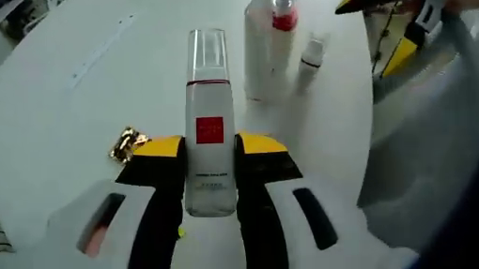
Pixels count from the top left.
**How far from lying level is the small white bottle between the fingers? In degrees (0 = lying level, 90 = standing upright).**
13 deg

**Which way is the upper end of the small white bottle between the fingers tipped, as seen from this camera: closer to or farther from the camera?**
Farther

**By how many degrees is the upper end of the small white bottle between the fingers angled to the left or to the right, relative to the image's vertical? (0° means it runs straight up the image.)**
0 deg

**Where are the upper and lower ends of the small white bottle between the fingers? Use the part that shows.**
(x=209, y=29) and (x=208, y=216)

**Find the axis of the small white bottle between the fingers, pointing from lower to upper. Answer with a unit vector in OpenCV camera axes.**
x=-0.04, y=-0.99, z=0.10

